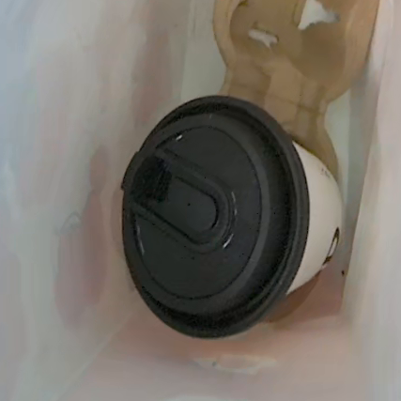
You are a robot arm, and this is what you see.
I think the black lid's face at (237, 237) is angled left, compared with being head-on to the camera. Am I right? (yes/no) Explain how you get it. Normal (right, down, forward): x=-0.40, y=-0.02, z=-0.92
Result: Yes
